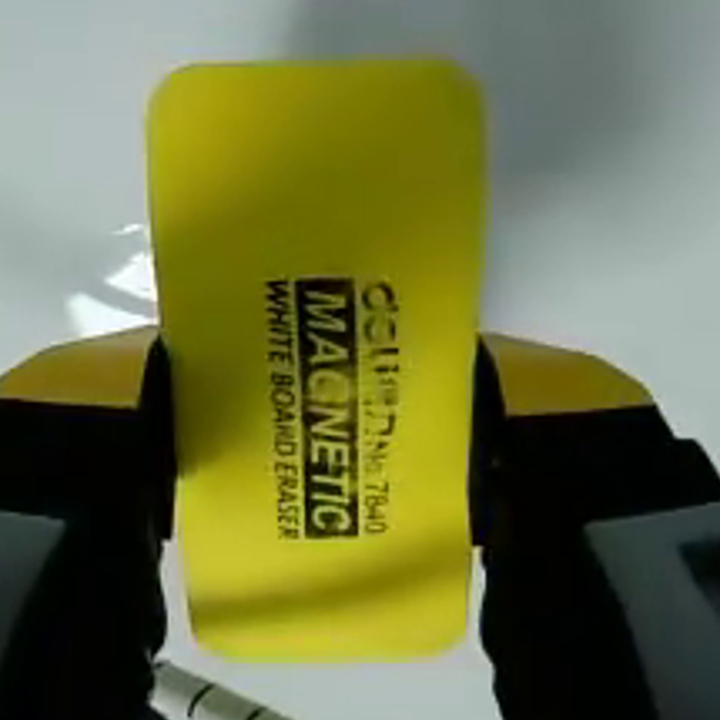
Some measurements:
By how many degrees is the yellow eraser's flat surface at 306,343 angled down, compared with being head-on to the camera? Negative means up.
18

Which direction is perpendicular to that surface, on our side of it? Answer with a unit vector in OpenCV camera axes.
x=0.08, y=0.33, z=-0.94

